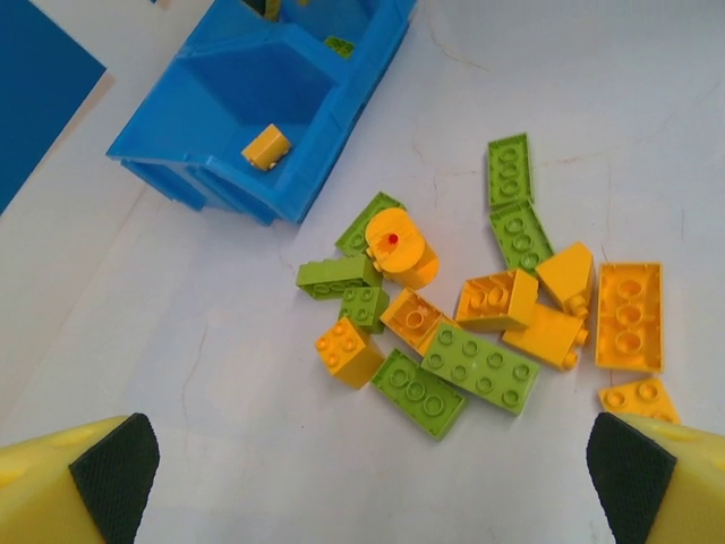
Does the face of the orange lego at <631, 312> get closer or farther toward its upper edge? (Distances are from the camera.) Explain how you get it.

Normal (right, down, forward): [-0.49, -0.51, -0.71]
Result: farther

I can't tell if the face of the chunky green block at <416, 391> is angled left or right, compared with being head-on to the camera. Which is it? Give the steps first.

Normal (right, down, forward): [-0.48, -0.46, -0.74]
Result: left

